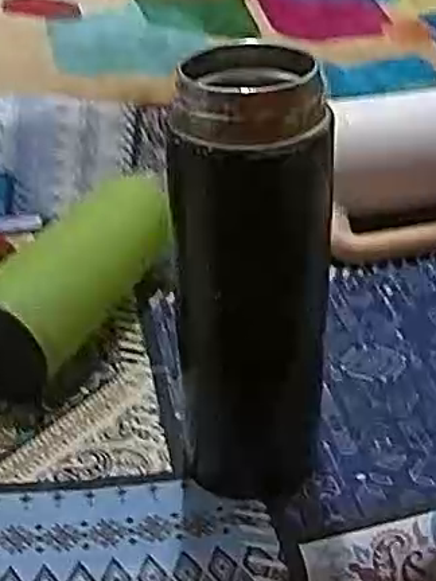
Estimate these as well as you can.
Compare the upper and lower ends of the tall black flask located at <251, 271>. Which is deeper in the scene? lower
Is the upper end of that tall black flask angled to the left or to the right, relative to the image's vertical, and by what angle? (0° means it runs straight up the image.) 0°
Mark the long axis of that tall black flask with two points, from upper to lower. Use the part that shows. <248, 42> and <248, 497>
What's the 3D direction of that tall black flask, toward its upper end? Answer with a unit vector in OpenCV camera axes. (-0.02, -0.83, -0.56)
